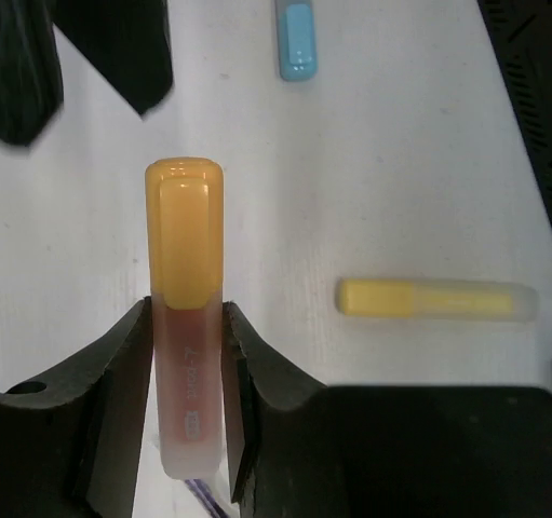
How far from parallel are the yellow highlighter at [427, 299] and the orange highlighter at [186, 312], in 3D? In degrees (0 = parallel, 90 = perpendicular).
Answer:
89 degrees
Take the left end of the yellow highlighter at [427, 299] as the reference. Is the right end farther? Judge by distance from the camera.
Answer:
yes
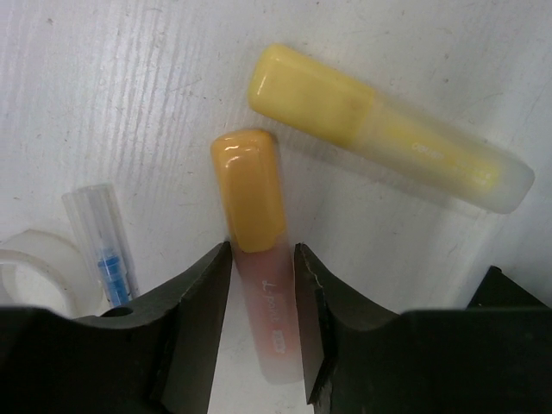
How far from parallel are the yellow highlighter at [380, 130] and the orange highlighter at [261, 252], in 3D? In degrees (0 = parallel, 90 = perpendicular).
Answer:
59 degrees
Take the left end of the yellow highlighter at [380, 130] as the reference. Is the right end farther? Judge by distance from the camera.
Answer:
yes
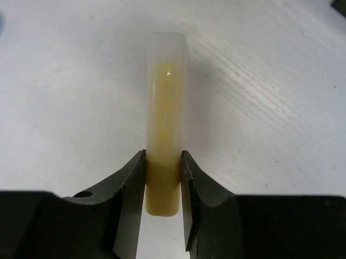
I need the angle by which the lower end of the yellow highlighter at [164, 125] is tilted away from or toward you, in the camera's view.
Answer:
8 degrees away from me
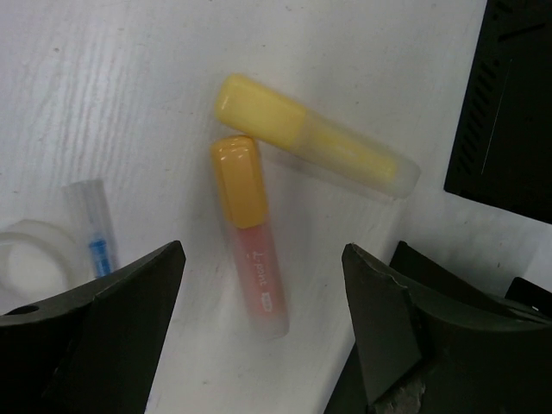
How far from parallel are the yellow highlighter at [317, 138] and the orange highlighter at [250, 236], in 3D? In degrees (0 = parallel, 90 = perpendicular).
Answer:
55 degrees
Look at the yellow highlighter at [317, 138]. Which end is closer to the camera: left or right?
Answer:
the left end
